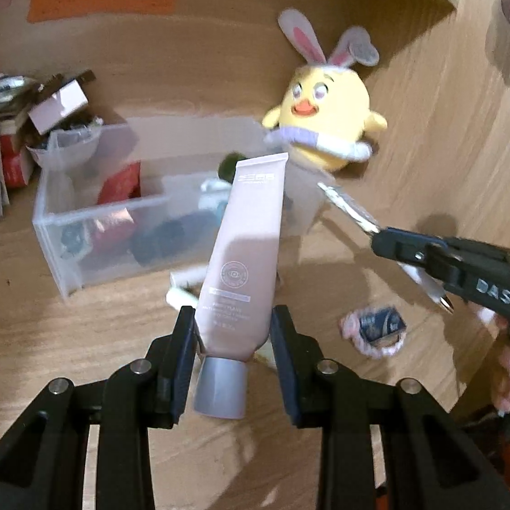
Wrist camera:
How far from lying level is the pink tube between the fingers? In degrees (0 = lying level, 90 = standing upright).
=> 13°.
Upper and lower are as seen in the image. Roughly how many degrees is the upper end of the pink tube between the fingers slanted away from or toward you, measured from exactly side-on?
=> 36° away.
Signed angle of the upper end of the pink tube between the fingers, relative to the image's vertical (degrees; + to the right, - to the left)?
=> 11
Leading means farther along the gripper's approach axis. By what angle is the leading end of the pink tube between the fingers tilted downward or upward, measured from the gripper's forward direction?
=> 38° up.
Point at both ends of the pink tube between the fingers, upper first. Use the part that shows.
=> (264,149) and (214,417)
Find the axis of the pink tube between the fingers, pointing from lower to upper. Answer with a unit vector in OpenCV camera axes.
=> [0.13, -0.82, 0.56]
